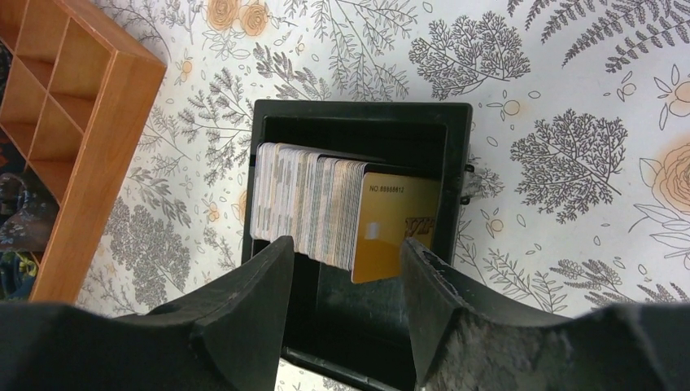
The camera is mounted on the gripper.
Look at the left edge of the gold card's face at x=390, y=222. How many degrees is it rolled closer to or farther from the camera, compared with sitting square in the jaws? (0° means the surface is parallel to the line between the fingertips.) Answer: 34 degrees closer.
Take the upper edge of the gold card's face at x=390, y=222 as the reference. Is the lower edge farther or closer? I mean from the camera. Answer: Farther.
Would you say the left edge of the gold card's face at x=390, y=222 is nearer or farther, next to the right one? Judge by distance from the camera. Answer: Nearer.
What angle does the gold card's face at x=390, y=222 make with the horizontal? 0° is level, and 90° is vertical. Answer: 61 degrees.
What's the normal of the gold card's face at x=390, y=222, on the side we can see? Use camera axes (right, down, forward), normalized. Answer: [0.55, 0.14, -0.82]
